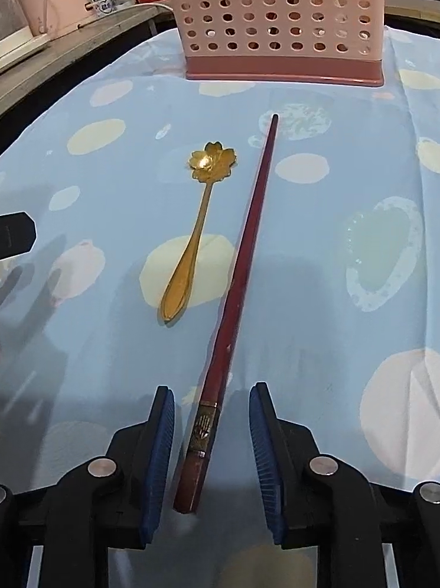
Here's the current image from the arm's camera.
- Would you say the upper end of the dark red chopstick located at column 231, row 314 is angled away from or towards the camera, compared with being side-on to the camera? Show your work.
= Ends: upper column 274, row 114; lower column 183, row 514
Axis, lower to upper (right, down, forward): (0.21, -0.81, 0.55)
Result: away
